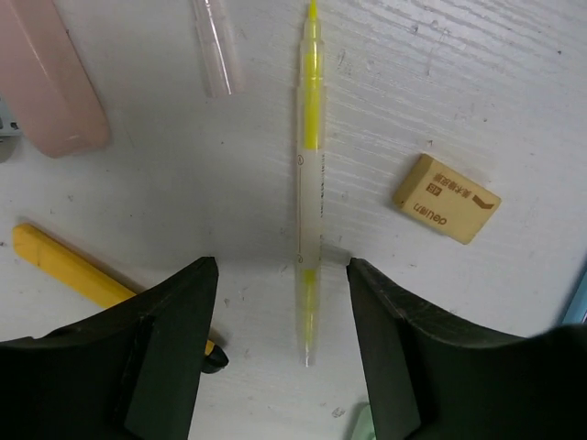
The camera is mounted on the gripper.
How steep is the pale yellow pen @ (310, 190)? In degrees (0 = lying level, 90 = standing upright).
0 degrees
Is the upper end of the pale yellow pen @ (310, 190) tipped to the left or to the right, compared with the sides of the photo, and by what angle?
1 degree to the right
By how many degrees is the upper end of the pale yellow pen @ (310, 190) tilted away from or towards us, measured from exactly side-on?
24 degrees towards us
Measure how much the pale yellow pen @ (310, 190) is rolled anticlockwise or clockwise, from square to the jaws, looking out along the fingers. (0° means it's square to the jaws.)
1 degree clockwise
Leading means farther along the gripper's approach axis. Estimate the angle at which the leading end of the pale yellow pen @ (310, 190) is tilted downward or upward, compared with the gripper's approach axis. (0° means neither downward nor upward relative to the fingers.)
63 degrees upward
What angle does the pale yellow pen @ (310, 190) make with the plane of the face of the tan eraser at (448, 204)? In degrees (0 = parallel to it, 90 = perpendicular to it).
1 degree
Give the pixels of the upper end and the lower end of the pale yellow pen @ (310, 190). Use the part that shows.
(314, 0) and (306, 365)
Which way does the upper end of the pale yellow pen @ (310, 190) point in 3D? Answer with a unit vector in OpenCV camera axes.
x=0.00, y=-0.92, z=-0.40
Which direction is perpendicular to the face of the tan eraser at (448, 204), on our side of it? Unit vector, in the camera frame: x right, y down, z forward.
x=0.00, y=0.38, z=-0.92
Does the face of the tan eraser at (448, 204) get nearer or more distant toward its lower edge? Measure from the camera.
more distant
